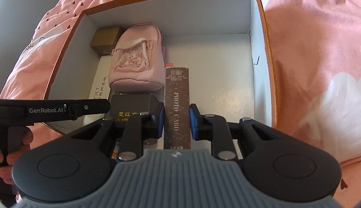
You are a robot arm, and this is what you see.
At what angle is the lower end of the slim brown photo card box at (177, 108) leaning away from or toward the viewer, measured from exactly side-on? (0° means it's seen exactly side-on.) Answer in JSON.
{"direction": "toward", "degrees": 16}
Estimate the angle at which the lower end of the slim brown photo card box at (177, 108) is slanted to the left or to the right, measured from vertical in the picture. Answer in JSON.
{"direction": "none", "degrees": 0}
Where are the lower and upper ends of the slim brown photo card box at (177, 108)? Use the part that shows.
(177, 149) and (177, 66)
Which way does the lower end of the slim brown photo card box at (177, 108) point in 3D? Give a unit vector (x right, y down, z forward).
x=0.01, y=0.96, z=-0.28
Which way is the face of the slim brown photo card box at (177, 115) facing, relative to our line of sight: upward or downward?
Up.
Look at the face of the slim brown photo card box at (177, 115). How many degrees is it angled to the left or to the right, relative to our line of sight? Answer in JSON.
{"direction": "none", "degrees": 0}
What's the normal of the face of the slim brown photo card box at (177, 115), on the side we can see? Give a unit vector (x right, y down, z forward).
x=0.02, y=-0.28, z=-0.96
